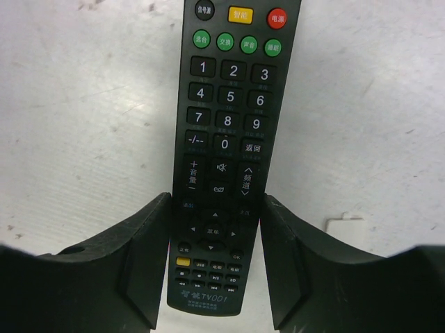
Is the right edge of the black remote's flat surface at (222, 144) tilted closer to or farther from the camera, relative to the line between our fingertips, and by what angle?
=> closer to the camera by 2 degrees
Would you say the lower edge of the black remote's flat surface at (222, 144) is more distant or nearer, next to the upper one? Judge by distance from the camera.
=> more distant
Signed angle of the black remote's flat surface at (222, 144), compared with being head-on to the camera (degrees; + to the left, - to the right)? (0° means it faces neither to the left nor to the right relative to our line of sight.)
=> 2
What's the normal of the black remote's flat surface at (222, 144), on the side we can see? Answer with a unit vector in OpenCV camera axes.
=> [-0.03, 0.36, -0.93]
